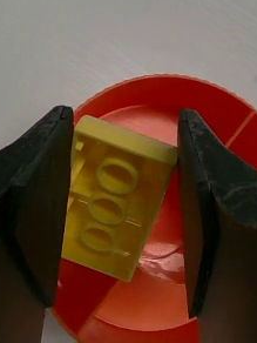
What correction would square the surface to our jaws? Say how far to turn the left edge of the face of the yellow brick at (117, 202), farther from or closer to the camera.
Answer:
Turn it 8 degrees closer to the camera.
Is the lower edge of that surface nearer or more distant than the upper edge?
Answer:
More distant.
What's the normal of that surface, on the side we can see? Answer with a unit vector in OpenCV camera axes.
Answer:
[-0.17, 0.44, -0.88]
